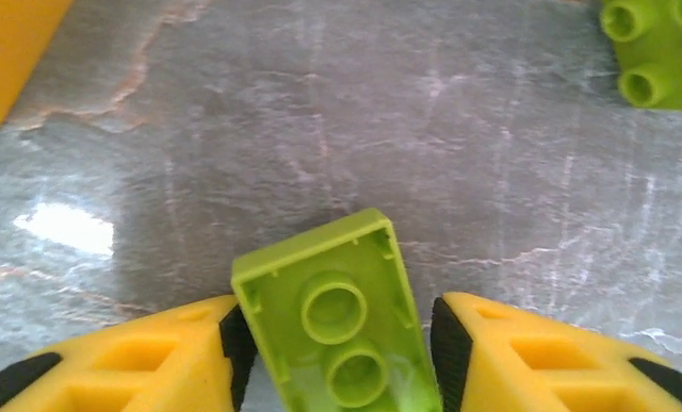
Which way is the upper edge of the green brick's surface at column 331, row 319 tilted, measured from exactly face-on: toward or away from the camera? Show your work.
Normal (right, down, forward): x=0.21, y=0.26, z=-0.94
Result: Toward

